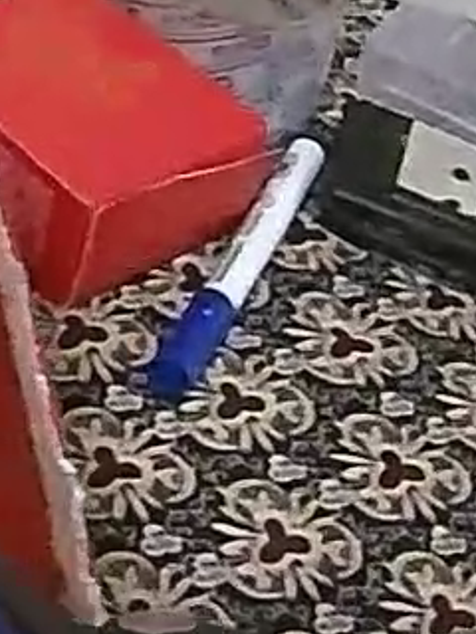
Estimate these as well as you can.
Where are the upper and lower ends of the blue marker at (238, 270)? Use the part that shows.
(317, 141) and (155, 398)
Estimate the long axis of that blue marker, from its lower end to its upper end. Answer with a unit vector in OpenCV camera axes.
(0.37, -0.59, 0.72)
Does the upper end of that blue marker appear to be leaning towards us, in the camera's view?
No
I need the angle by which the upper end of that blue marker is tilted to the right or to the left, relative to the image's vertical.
To the right by 32 deg
